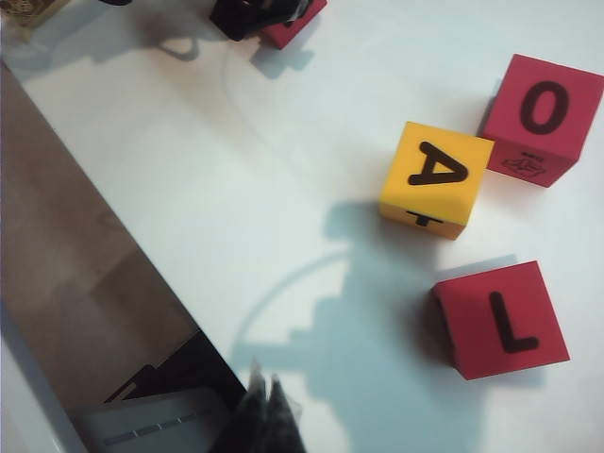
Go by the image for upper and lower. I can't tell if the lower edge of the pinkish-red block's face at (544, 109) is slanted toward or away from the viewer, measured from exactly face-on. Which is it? Toward the viewer.
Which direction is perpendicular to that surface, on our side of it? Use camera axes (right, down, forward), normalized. [-0.22, -0.19, -0.96]
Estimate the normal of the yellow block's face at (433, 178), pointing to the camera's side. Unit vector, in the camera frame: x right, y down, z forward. [-0.23, -0.18, -0.96]
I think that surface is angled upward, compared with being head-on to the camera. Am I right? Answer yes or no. Yes.
